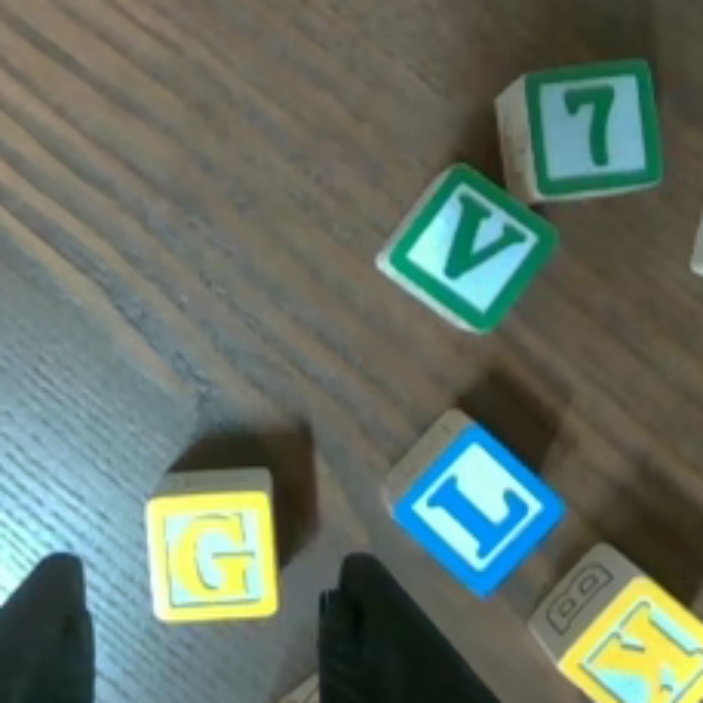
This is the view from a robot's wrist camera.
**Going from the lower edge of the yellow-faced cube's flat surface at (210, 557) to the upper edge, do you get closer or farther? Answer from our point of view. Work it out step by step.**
Normal (right, down, forward): x=0.06, y=0.07, z=-1.00
Result: Closer

